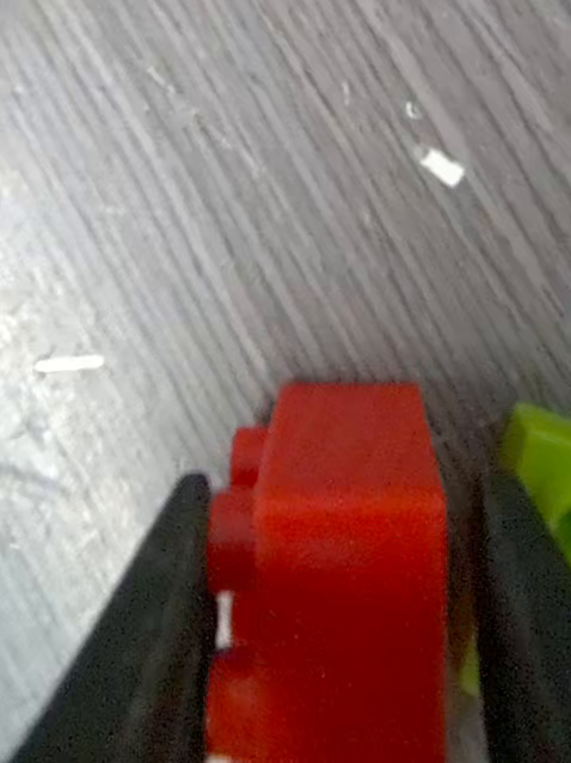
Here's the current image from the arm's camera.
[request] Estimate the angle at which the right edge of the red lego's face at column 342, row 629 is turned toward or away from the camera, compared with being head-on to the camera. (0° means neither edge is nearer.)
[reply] toward the camera by 1 deg
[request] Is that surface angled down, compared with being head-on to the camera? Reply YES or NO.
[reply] YES
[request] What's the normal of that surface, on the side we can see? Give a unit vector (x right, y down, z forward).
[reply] [-0.08, 0.24, -0.97]
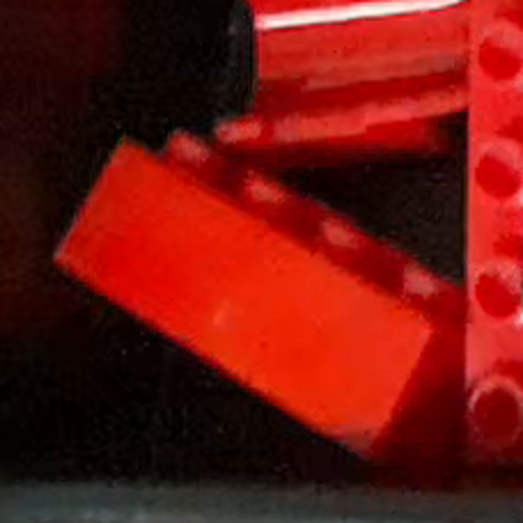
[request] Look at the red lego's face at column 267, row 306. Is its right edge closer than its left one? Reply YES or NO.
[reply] YES
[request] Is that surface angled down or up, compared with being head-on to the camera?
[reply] up
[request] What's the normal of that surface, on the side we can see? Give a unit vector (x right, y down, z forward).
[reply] [-0.54, -0.21, -0.82]
